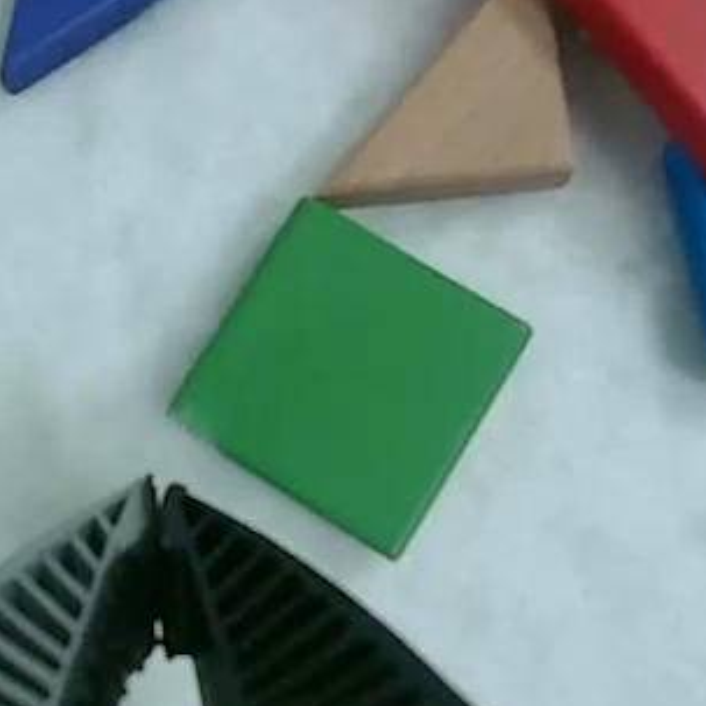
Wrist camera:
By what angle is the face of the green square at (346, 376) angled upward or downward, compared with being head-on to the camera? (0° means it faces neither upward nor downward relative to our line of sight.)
6° upward
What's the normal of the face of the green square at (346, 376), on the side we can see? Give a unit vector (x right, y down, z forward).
[0.05, -0.12, -0.99]
